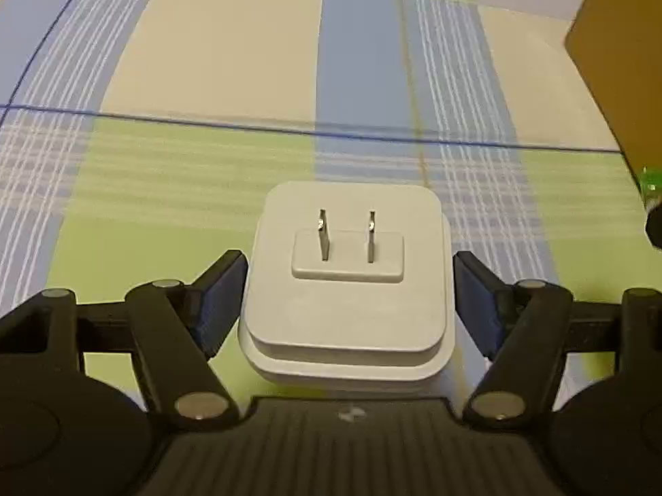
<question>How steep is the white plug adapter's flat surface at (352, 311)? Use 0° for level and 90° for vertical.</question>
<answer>11°</answer>
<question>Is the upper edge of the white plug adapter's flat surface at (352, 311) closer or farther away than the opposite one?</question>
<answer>farther away</answer>
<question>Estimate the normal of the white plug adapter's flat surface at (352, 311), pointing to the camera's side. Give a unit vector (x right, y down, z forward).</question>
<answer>x=-0.02, y=-0.56, z=-0.83</answer>
